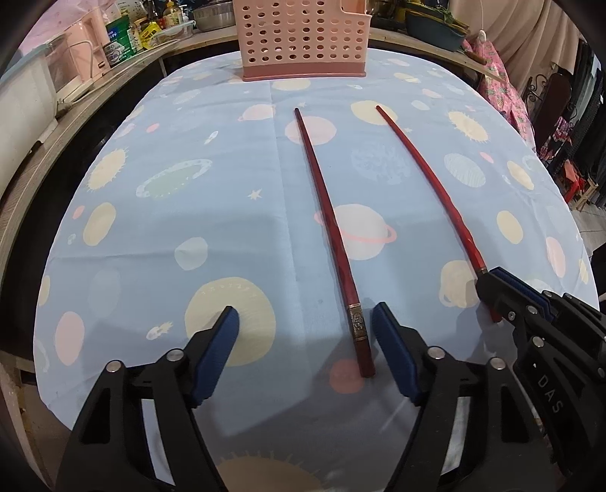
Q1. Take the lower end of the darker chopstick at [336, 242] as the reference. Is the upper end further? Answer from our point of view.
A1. yes

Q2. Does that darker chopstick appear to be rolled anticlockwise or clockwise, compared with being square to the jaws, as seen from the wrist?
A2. anticlockwise

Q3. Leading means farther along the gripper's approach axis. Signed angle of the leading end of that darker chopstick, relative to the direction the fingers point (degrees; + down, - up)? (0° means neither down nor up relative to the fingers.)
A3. -46

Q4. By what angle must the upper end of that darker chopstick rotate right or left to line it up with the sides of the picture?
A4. turn it right by 15°

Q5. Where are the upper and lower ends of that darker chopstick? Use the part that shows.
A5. [295, 108] and [368, 377]

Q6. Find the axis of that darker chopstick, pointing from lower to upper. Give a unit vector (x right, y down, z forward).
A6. [-0.17, -0.87, 0.47]

